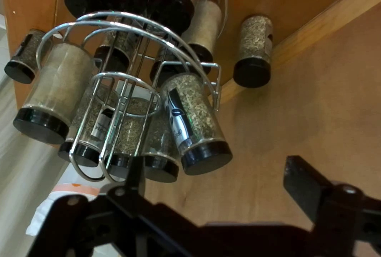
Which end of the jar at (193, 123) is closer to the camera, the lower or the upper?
lower

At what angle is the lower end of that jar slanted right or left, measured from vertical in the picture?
right by 19 deg

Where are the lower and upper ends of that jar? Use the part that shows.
(209, 171) and (176, 75)

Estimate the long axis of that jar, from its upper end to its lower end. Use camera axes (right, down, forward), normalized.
x=0.28, y=0.85, z=-0.44

